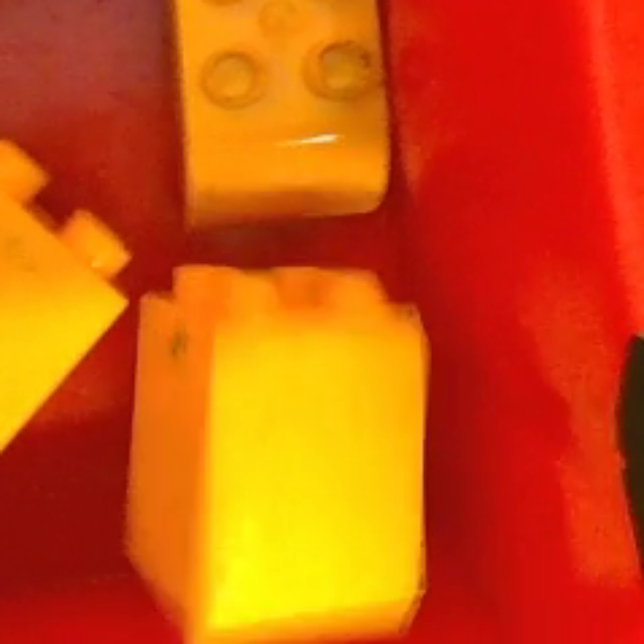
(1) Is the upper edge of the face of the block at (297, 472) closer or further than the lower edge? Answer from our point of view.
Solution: Closer
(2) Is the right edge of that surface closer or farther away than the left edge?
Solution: Farther away
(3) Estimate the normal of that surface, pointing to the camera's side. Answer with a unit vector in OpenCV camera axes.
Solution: x=0.23, y=0.16, z=-0.96
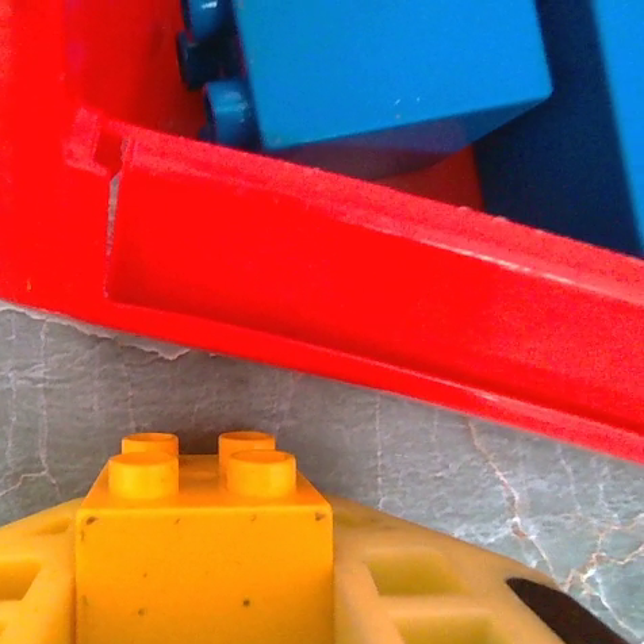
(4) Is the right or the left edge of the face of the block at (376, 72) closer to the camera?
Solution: The left edge
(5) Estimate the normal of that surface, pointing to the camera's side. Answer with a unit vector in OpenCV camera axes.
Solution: x=0.28, y=-0.01, z=-0.96
